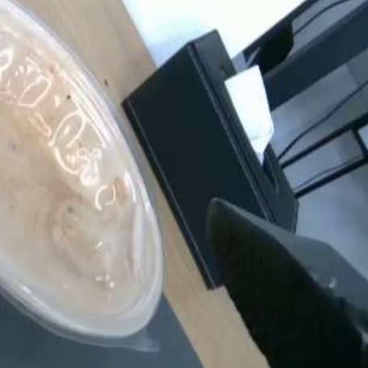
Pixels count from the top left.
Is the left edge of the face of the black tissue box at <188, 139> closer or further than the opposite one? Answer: further
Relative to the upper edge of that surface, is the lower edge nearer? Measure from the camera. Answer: no
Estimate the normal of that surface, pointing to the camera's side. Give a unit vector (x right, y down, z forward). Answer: (-0.25, 0.29, -0.92)
